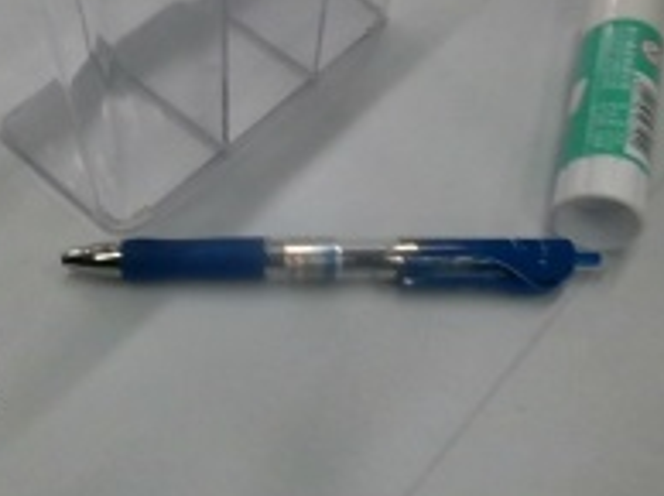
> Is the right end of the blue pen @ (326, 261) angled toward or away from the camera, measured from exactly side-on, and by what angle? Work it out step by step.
Ends: right (597, 267); left (63, 256)
Axis, left to right (right, down, forward): x=0.99, y=0.02, z=0.12
Result: Away by 7 degrees
